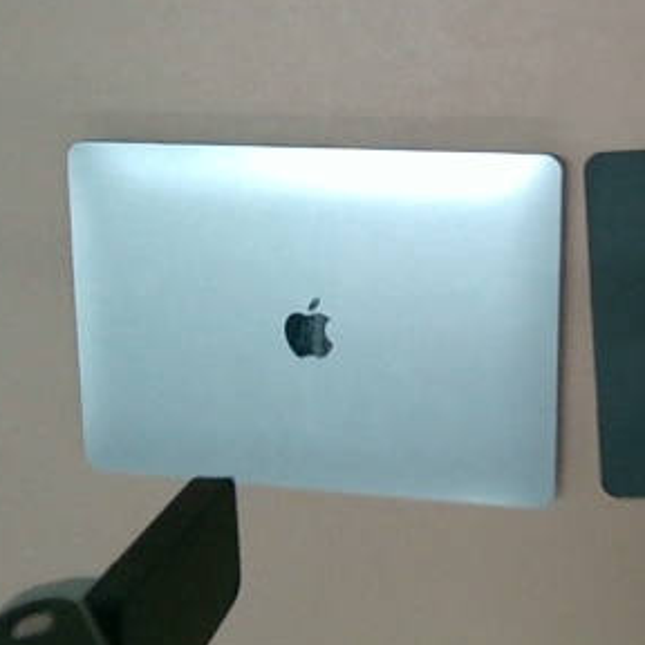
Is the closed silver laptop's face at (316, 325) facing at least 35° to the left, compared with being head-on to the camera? no
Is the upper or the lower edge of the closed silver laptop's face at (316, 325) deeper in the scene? lower
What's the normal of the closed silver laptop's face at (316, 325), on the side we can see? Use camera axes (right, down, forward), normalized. x=-0.36, y=0.26, z=-0.90
